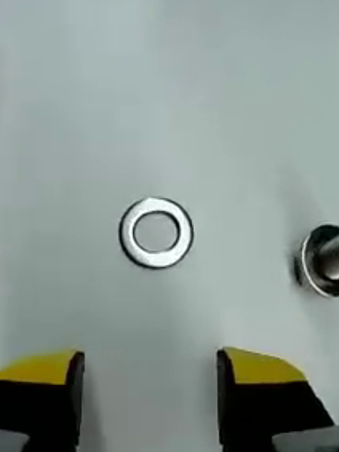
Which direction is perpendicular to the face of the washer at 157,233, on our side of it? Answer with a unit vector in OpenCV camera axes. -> (0.04, -0.34, -0.94)
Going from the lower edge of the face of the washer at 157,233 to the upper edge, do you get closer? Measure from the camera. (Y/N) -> N
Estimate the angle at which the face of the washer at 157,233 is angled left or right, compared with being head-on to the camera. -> right by 1°
